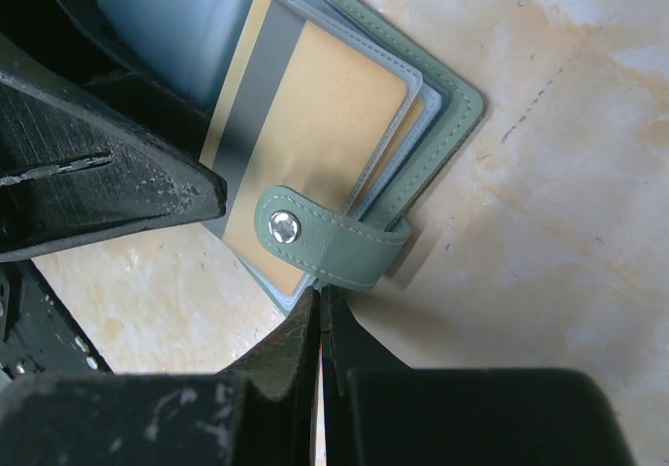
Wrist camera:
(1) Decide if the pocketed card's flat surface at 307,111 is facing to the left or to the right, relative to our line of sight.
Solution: To the left.
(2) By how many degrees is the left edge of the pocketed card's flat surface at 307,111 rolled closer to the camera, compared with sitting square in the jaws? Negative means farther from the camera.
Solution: -30
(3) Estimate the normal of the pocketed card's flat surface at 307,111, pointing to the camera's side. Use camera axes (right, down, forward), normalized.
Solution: x=-0.49, y=0.27, z=-0.83
